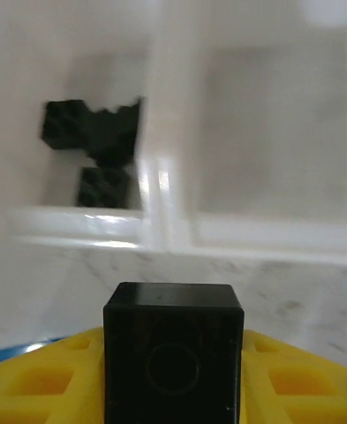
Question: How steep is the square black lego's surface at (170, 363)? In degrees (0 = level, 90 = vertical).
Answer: 22°.

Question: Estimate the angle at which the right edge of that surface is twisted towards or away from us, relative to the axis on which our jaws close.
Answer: 1° towards.

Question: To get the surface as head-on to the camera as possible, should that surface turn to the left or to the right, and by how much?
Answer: Turn it 2° right.

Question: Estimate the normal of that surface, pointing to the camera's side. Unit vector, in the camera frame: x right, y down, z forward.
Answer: [-0.02, 0.06, -1.00]

